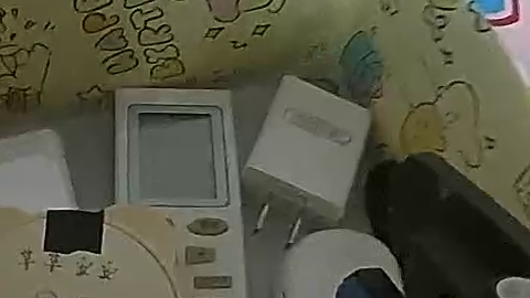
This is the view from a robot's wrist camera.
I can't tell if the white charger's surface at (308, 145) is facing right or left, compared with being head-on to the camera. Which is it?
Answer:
Right
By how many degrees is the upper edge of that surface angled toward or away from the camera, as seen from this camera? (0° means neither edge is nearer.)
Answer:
Away by 31°
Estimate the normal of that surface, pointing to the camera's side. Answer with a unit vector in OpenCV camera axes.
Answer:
x=0.22, y=-0.50, z=-0.84
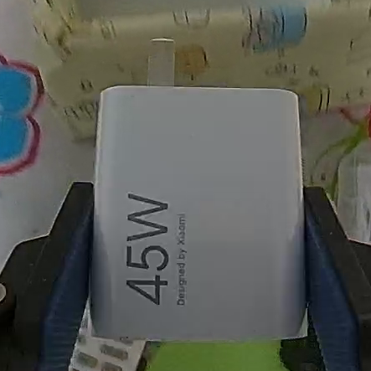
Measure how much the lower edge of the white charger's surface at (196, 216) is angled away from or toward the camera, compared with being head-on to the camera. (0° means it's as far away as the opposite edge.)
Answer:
Toward by 6°
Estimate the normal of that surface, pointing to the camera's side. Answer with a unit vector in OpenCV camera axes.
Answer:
x=0.00, y=-0.17, z=-0.99
